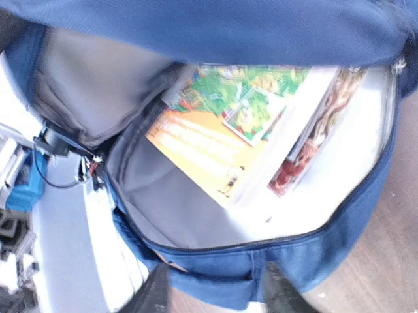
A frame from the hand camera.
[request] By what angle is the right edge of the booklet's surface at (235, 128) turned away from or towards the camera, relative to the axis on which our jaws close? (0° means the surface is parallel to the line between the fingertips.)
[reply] 31° towards the camera
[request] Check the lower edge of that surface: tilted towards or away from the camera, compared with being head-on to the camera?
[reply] towards the camera
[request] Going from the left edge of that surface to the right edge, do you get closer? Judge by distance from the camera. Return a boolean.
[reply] true
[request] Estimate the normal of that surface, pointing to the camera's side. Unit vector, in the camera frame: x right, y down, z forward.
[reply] x=-0.54, y=-0.38, z=-0.75
